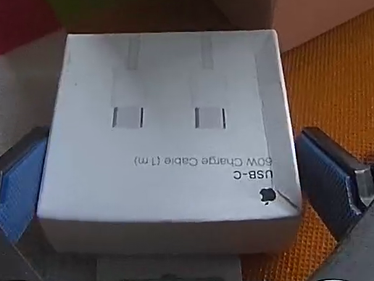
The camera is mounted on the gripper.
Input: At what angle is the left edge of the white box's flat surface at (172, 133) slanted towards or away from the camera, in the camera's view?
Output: 1° away.
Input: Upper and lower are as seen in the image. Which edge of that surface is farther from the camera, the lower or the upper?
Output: Upper.
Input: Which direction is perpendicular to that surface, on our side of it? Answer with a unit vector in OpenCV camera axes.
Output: [0.01, -0.55, -0.84]
